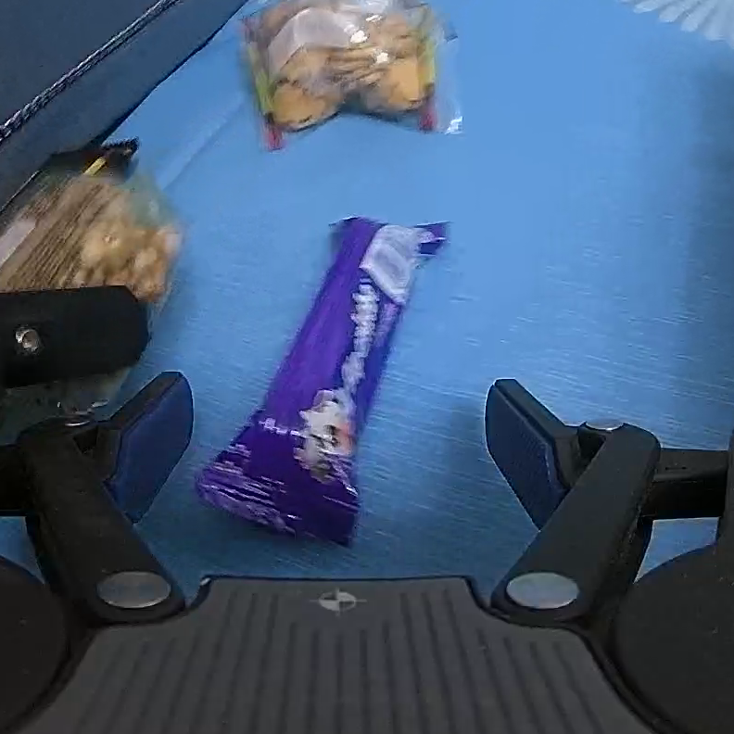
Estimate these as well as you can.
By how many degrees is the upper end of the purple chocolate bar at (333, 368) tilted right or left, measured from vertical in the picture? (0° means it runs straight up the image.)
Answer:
right by 20 degrees
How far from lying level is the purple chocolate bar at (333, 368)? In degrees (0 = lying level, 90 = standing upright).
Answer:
2 degrees
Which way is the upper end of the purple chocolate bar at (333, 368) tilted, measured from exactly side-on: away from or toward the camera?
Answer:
away from the camera
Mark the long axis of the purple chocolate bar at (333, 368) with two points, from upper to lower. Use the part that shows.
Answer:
(391, 204) and (274, 531)
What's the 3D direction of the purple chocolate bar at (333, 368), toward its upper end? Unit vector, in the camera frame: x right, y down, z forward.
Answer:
[0.24, -0.77, 0.58]
